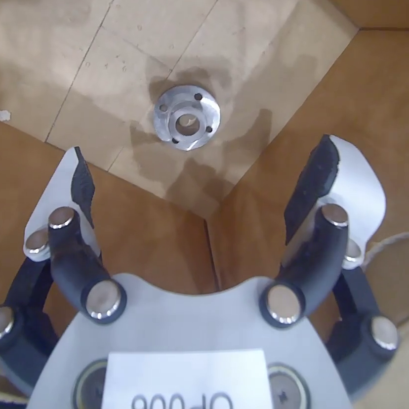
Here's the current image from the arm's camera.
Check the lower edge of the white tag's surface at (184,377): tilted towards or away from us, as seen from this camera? towards
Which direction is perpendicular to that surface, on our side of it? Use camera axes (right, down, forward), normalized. x=0.03, y=-0.66, z=-0.75
